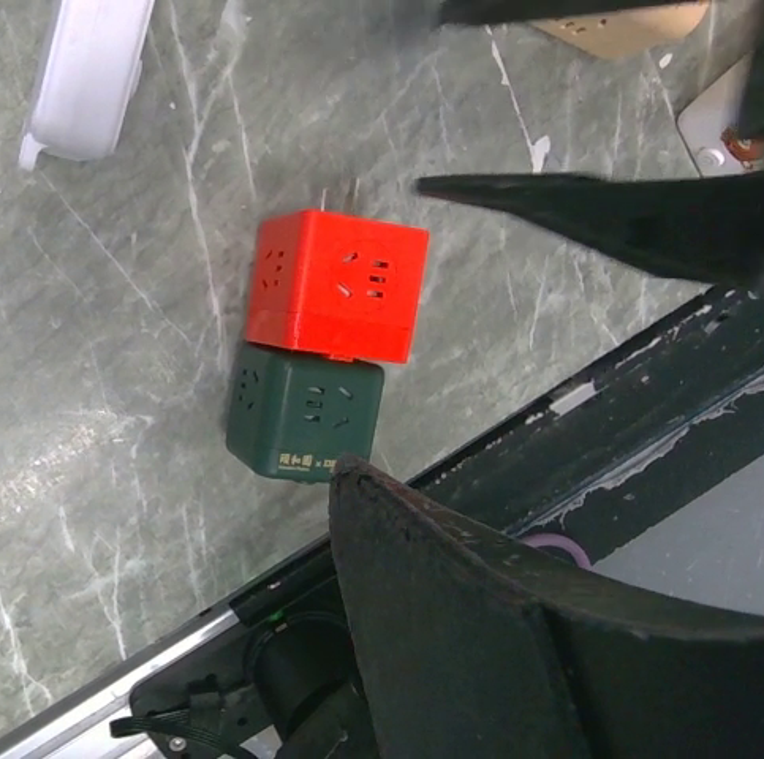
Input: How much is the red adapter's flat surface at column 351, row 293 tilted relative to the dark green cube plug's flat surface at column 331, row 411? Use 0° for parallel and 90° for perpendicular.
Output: 5°
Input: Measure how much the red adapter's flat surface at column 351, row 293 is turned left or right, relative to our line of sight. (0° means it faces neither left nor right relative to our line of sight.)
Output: Right by 28°
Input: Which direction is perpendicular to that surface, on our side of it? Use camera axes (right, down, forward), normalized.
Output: [0.50, 0.15, -0.86]
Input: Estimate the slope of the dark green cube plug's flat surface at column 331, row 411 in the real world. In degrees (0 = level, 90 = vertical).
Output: 5°
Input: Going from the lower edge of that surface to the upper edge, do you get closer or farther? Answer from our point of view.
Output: Closer
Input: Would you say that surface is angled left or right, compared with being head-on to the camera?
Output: Right
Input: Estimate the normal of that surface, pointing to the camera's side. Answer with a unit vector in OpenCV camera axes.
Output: [0.53, 0.22, -0.82]
